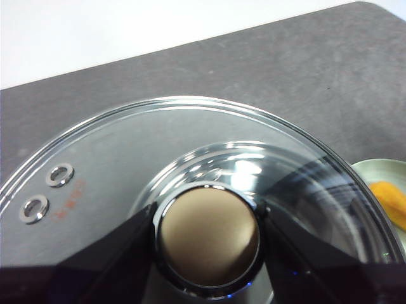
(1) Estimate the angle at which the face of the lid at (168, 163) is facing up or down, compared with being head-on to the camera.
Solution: 32 degrees up
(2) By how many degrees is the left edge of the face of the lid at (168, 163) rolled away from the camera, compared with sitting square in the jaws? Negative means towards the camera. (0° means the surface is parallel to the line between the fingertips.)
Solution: -2
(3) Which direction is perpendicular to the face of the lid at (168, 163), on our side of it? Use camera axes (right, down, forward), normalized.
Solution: [0.02, -0.56, -0.83]
